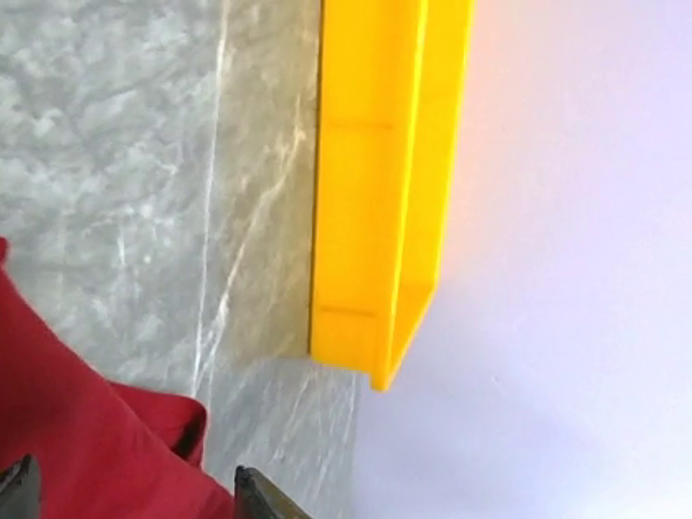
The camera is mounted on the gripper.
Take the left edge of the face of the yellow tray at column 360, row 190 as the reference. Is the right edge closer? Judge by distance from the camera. yes
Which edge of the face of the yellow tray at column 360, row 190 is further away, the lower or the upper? lower
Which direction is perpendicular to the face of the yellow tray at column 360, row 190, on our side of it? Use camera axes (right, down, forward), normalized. x=-0.44, y=0.24, z=-0.86
